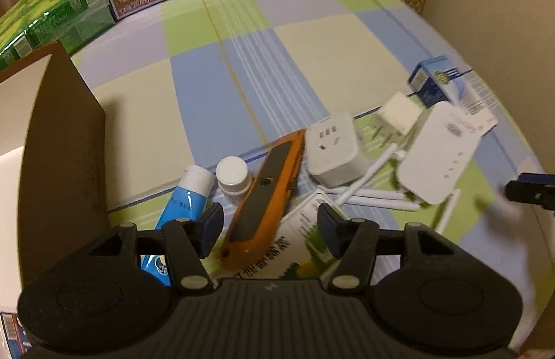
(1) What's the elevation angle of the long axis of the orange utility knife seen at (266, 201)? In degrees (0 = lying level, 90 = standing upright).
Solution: 16 degrees
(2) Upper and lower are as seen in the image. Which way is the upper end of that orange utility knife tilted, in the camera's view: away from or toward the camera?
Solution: Away
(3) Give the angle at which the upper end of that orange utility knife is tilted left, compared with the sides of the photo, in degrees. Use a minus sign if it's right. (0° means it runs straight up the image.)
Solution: -24
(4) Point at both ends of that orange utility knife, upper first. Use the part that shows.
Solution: (298, 127) and (233, 273)
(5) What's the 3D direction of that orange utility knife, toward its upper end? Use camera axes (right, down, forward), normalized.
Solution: x=0.32, y=-0.74, z=0.59
